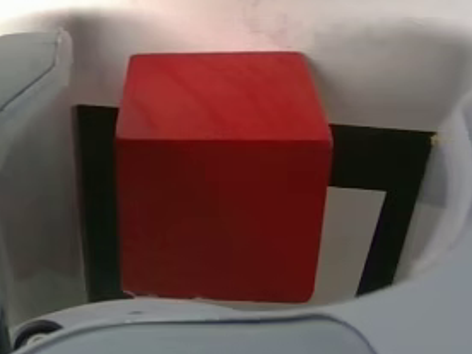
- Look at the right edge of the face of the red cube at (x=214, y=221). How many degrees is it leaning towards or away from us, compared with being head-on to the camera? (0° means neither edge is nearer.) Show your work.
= Normal (right, down, forward): [0.09, 0.51, -0.86]
Result: Away by 4 deg
